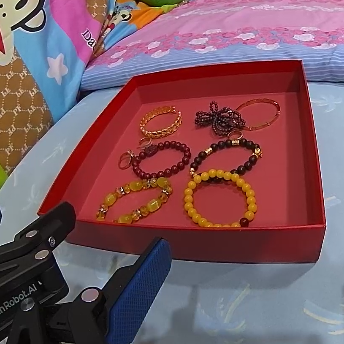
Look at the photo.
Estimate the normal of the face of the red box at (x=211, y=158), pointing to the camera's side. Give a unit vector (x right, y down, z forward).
[-0.32, -0.68, -0.66]
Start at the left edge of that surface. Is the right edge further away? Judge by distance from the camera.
Nope
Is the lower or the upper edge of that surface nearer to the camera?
Lower
